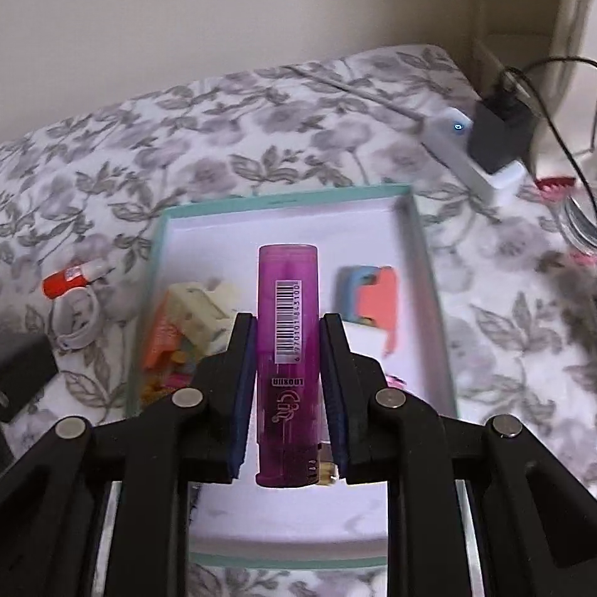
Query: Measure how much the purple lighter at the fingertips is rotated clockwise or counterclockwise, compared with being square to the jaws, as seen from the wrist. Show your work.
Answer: Ends: upper column 285, row 245; lower column 292, row 487
Axis, lower to upper (right, down, forward): x=-0.03, y=-0.99, z=0.14
Fingers: x=-0.04, y=-0.44, z=0.90
Result: counterclockwise by 2 degrees
